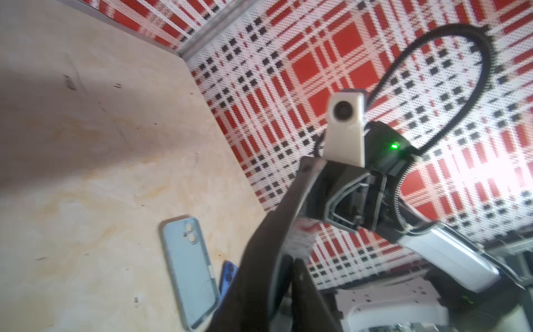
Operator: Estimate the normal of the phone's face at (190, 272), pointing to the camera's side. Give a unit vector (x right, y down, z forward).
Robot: x=0.86, y=-0.43, z=-0.28
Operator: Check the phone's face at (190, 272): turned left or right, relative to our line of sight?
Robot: Right
